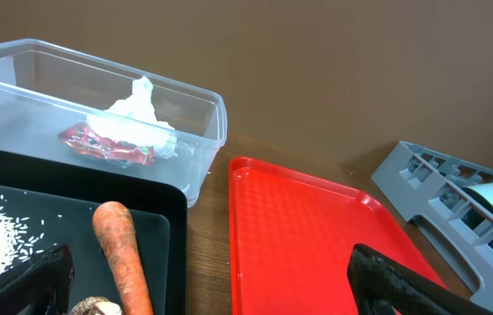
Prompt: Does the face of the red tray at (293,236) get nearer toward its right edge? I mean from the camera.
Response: No.

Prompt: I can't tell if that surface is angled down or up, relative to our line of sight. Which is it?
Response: Up.

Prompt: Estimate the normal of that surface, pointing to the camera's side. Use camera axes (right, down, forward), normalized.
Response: (0.34, -0.83, -0.45)

